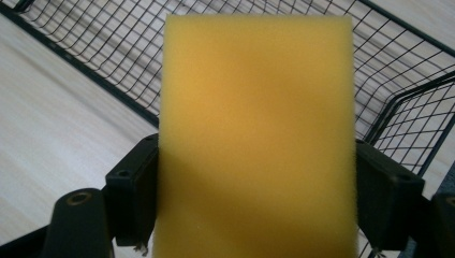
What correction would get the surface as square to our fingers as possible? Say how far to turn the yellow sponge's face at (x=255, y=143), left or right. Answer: turn it 1° right
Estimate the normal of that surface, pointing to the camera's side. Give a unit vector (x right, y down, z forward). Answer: [-0.02, -0.04, -1.00]
